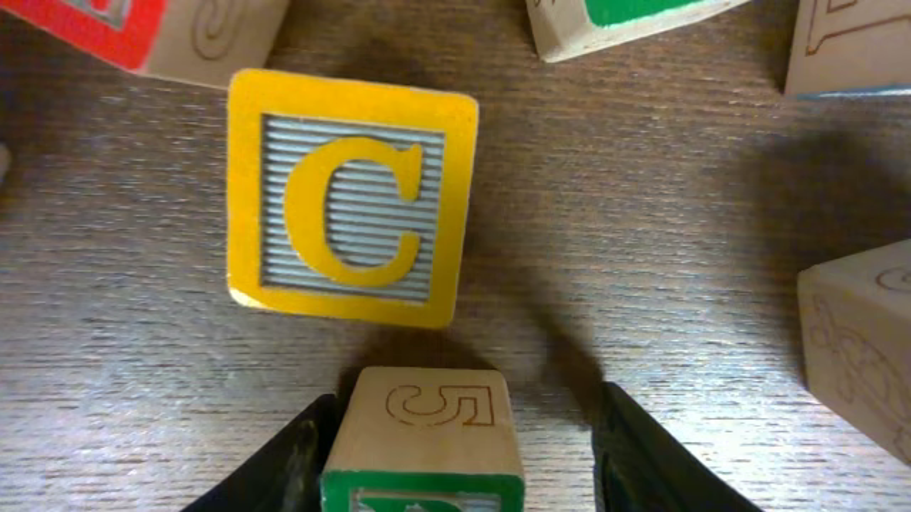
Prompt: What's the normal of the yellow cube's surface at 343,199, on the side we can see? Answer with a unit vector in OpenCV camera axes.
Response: [0.01, 0.26, -0.97]

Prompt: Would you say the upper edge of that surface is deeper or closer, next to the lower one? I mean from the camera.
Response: Closer.

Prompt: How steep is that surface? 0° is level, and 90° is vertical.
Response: 1°.

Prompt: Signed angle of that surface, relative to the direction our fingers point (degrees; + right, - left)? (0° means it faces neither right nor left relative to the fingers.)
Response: 0

